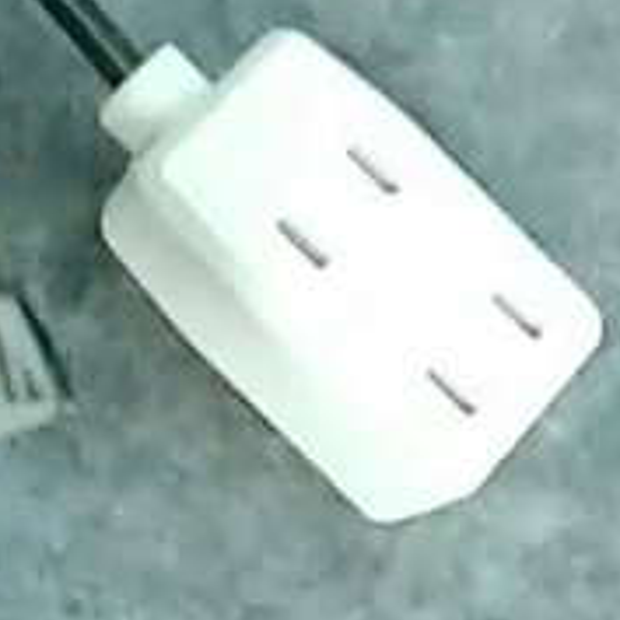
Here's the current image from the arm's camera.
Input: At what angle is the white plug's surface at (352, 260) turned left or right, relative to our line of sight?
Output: right by 19 degrees
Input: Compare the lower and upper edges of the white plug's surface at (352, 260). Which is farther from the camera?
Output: the upper edge
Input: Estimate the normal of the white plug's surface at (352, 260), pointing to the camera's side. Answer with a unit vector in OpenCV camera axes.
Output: x=0.29, y=-0.25, z=-0.92
